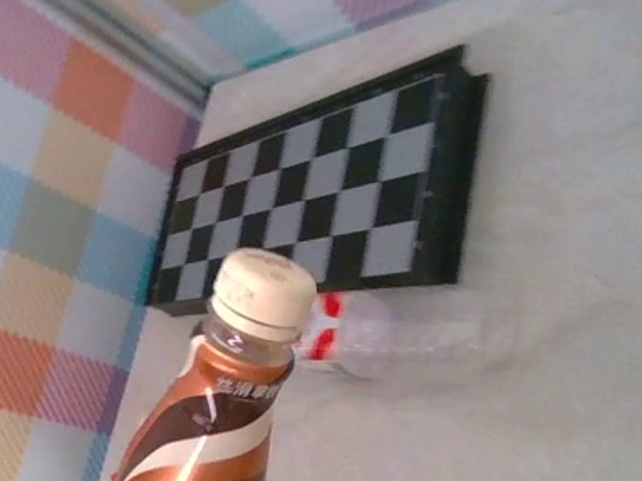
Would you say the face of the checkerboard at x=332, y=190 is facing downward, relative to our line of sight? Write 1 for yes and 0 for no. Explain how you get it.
Normal (right, down, forward): [-0.63, -0.39, -0.67]
Result: 0
